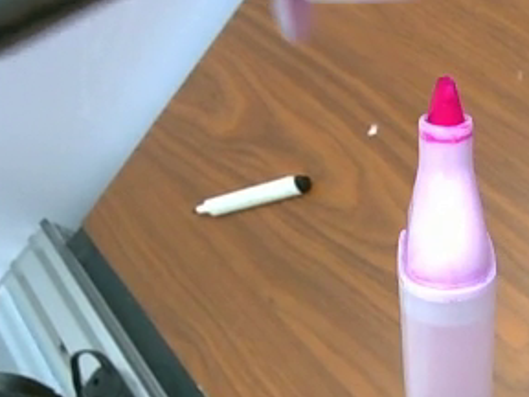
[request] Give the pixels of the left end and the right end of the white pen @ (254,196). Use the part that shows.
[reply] (196,212) and (311,181)
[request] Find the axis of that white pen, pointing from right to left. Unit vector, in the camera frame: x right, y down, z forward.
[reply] (-0.72, 0.21, 0.66)
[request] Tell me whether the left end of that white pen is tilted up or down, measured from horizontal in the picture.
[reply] down
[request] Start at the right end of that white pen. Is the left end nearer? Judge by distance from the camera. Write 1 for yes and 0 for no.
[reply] 0
